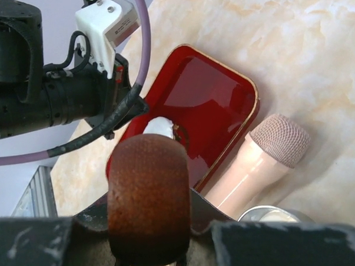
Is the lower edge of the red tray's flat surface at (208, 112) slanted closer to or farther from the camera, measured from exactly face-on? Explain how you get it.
Normal (right, down, forward): (-0.67, -0.23, -0.70)
Result: closer

